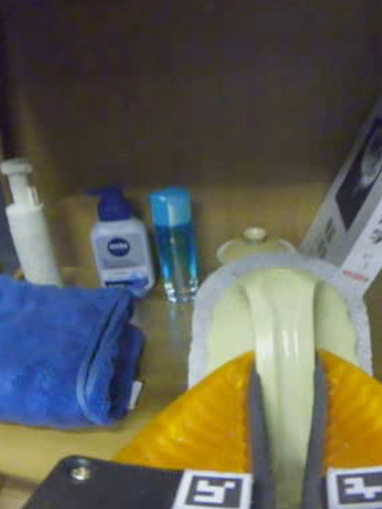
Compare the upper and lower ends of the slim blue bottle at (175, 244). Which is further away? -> The lower end
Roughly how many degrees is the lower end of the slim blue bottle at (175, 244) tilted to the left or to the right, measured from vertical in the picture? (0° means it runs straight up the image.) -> To the right by 8°
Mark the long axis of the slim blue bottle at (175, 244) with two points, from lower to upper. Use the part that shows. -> (183, 301) and (168, 188)
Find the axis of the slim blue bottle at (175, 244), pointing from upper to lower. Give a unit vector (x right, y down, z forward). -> x=0.08, y=0.82, z=0.56
